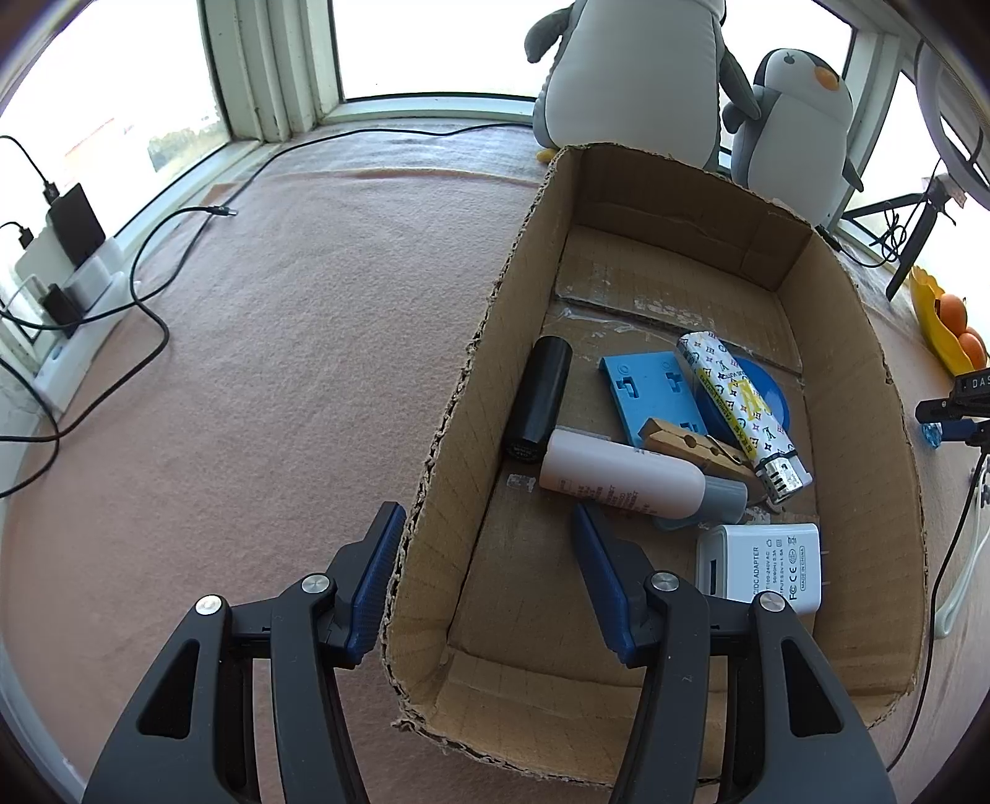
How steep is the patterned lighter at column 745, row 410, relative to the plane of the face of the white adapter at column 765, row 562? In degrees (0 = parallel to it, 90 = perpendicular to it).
8°.
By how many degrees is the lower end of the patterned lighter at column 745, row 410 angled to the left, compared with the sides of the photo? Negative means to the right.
-33
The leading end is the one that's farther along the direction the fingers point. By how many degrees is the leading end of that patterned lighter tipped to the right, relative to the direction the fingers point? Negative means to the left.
-17
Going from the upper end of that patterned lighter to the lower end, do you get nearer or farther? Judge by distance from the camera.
Nearer.
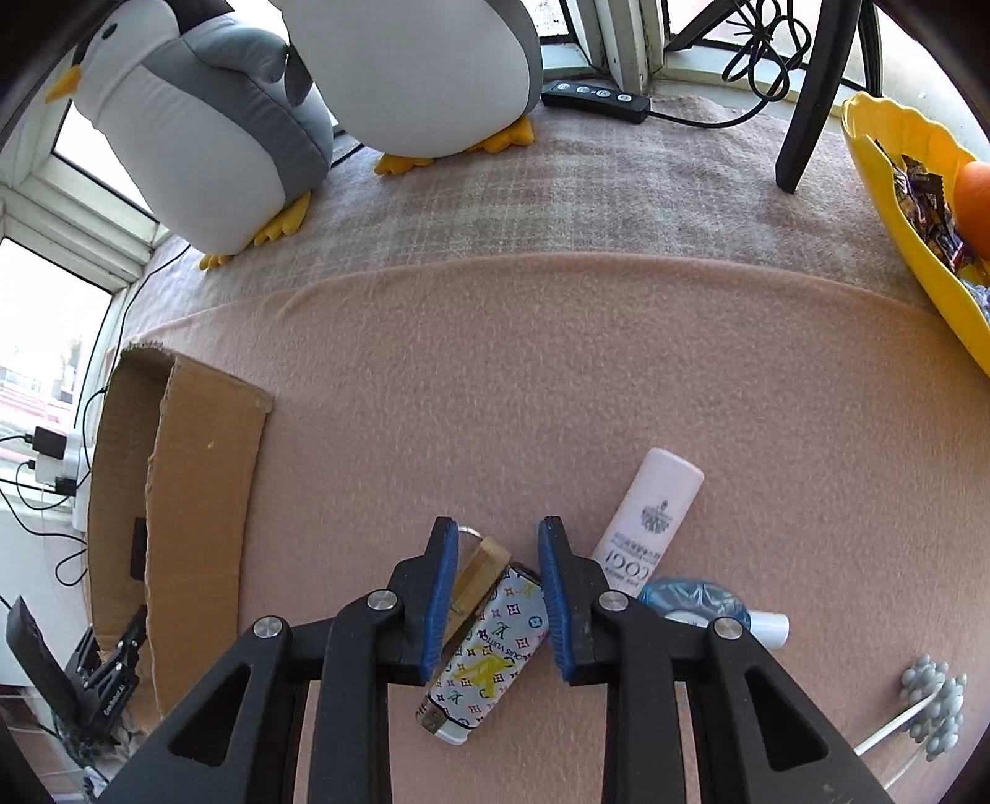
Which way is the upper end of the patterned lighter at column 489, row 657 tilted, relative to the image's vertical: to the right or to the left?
To the right.
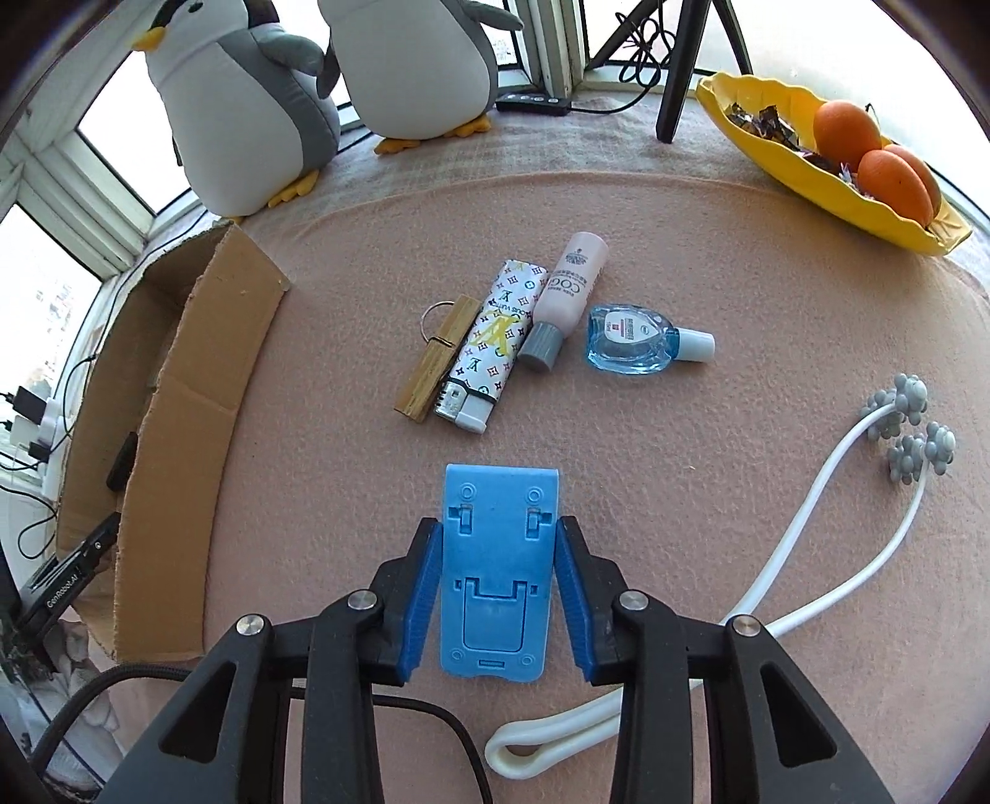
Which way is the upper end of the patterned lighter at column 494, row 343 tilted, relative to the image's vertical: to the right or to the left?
To the right.
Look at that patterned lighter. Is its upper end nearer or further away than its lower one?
Further away.
